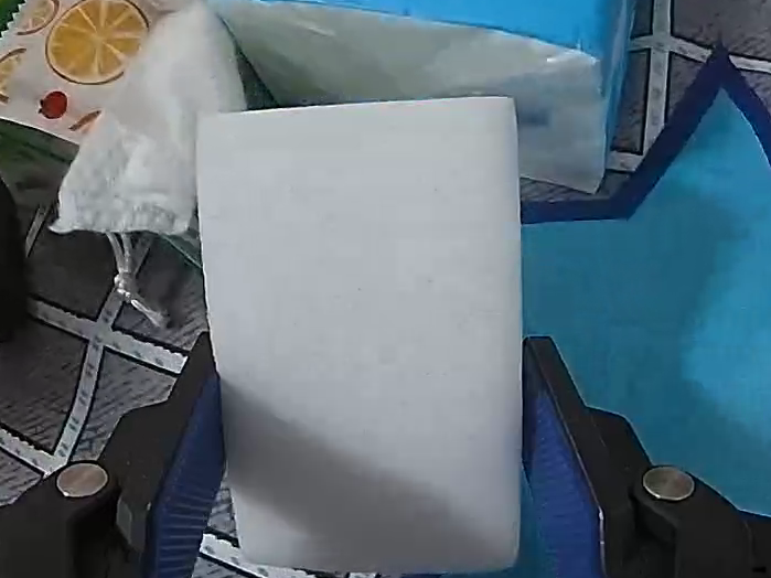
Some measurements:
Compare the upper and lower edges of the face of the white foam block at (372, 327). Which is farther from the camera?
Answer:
the lower edge
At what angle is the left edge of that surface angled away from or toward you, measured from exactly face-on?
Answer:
7 degrees away from me
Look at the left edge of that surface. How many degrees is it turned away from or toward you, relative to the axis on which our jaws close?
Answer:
7 degrees away from me
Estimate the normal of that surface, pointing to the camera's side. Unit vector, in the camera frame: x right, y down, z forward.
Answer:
(-0.11, 0.09, -0.99)
